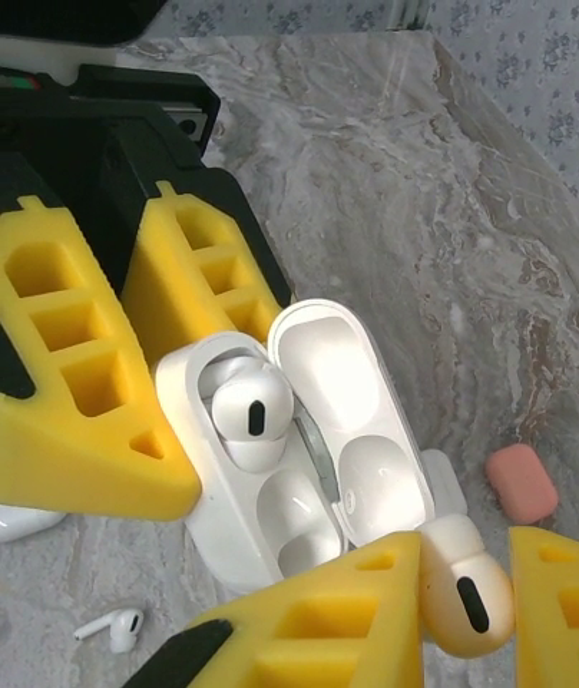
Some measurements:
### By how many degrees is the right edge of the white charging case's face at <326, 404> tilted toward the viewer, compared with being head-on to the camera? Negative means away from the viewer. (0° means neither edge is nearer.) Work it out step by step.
Normal (right, down, forward): x=0.07, y=-0.14, z=-0.99
Result: -8

